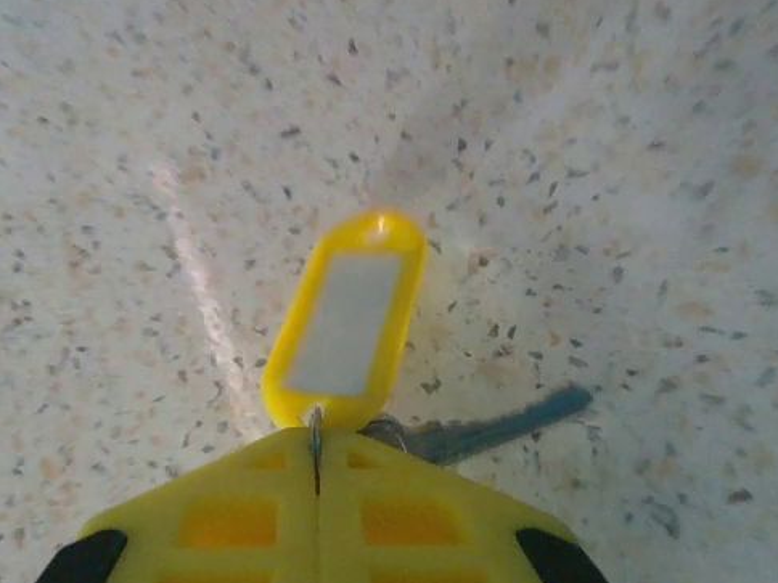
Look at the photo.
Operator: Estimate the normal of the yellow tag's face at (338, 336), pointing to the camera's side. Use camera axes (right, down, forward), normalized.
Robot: (-0.09, -0.58, -0.81)
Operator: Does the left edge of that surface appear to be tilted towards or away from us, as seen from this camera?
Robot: away
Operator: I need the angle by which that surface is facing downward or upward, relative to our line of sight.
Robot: 32 degrees up
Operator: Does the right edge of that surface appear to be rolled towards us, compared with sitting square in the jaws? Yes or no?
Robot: yes
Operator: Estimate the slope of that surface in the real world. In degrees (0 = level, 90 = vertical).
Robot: 36 degrees
